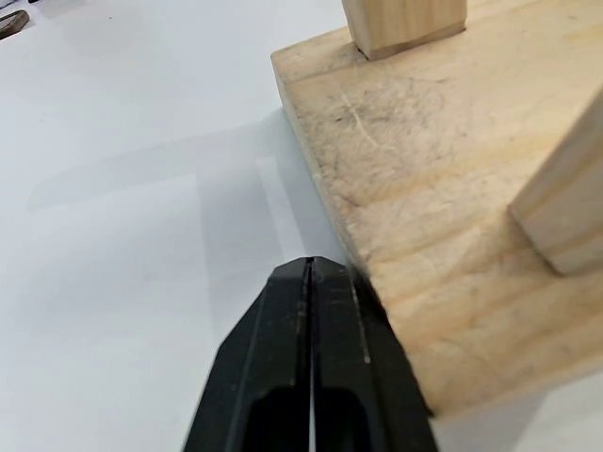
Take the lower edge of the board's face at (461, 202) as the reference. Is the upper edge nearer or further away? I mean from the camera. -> further away
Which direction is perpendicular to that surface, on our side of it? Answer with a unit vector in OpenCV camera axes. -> x=-0.17, y=-0.51, z=-0.84
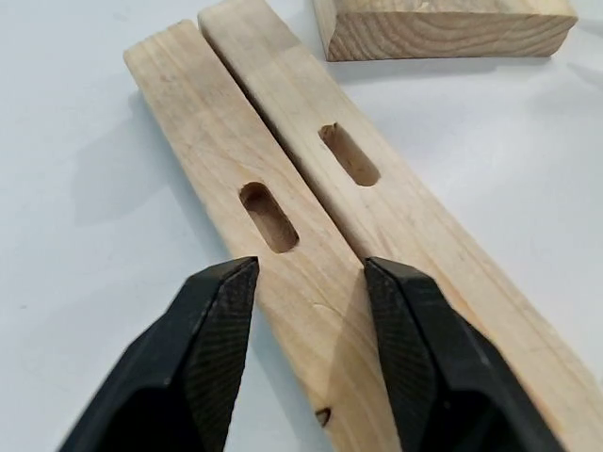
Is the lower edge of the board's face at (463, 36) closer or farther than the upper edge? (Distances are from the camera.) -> farther
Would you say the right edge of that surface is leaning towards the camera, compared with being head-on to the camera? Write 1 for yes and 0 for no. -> 0
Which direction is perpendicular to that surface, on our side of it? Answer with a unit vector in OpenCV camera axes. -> x=0.10, y=0.86, z=-0.50
